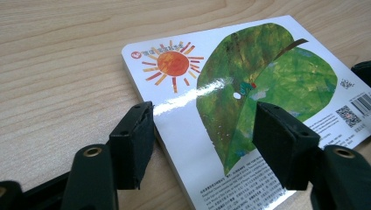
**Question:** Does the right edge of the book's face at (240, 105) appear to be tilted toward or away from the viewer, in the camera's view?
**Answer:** away from the viewer

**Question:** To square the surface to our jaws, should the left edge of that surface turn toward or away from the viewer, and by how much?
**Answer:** turn it 10° away from the viewer

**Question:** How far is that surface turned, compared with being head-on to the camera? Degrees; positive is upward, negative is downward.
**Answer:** 33

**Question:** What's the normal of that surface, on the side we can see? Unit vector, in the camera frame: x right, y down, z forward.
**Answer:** (0.17, -0.50, -0.85)

